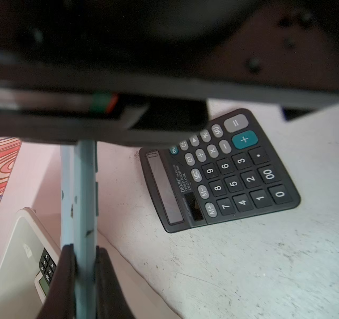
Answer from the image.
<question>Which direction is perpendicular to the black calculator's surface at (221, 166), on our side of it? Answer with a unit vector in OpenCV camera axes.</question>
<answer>x=-0.10, y=-0.14, z=-0.98</answer>
